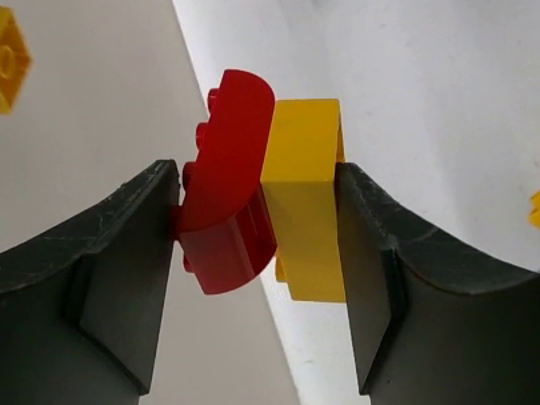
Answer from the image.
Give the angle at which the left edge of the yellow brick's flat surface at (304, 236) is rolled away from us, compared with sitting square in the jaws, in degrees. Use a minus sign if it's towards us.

5

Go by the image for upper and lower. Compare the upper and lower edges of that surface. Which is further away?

lower

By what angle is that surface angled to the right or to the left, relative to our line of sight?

4° left

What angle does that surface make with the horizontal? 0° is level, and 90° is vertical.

54°

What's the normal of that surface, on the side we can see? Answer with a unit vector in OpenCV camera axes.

[-0.09, 0.77, -0.64]

